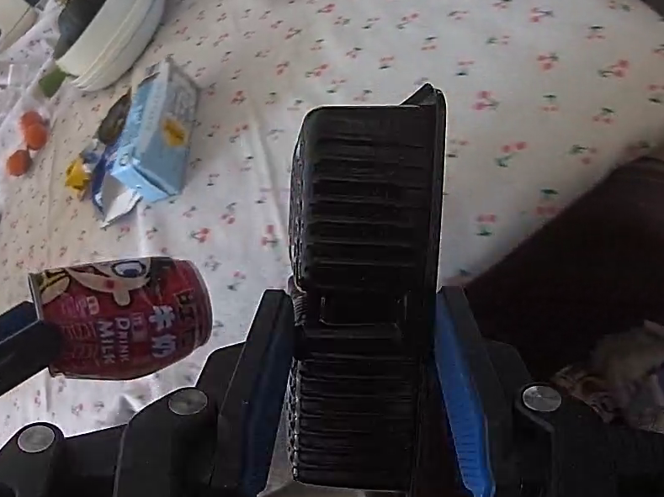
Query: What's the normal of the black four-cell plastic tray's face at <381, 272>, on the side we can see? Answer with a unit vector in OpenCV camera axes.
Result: x=-0.08, y=0.07, z=-0.99
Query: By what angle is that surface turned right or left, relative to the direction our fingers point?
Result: 1° left
